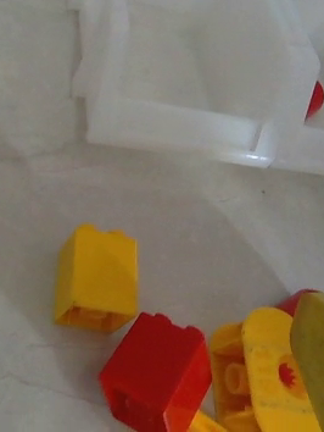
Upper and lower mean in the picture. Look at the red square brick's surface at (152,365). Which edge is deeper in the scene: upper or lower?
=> upper
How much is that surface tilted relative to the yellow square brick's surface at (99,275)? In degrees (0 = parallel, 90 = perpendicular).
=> 33 deg
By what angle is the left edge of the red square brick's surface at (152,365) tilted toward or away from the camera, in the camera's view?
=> 3 deg away
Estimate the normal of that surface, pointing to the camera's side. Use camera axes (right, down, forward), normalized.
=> [-0.05, -0.74, -0.67]
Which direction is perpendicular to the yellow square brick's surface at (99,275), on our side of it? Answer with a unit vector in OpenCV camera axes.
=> [0.43, -0.44, -0.79]
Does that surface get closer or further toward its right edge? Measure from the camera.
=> further
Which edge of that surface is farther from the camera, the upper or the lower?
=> upper
